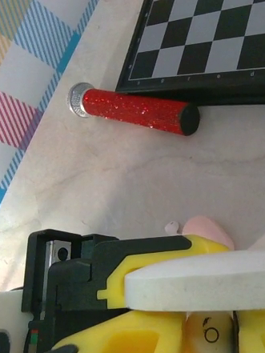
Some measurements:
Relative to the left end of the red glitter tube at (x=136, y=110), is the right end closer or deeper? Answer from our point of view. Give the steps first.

Ends: right (x=198, y=123); left (x=67, y=95)
Axis, left to right (right, down, forward): x=0.67, y=0.25, z=-0.70
Result: Closer.

